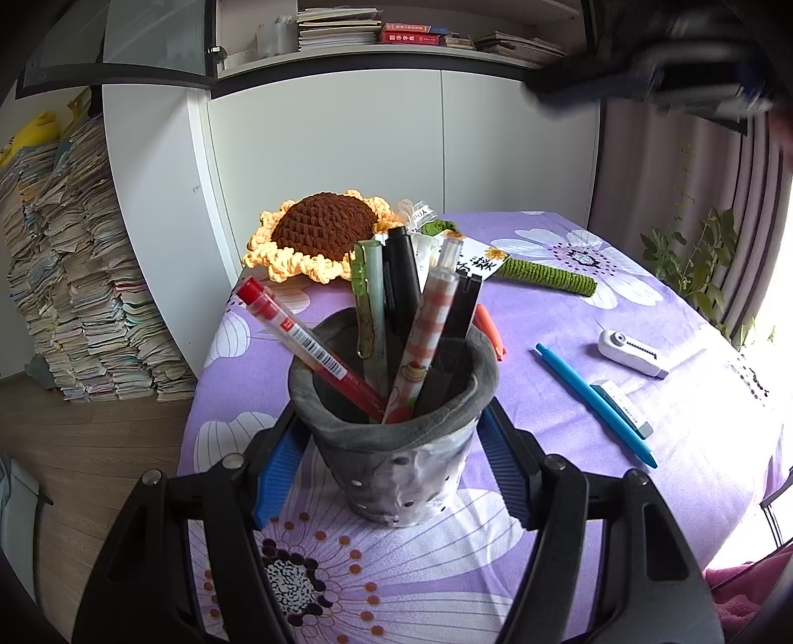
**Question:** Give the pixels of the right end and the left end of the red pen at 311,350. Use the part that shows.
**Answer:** 384,415 and 243,282

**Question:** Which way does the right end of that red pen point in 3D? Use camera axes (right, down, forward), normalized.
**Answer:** (0.54, 0.67, 0.51)

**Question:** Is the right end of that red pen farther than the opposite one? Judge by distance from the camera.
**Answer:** yep

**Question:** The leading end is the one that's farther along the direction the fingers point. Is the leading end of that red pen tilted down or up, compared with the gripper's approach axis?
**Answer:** down

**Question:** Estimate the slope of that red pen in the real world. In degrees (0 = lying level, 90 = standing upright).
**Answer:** 60°

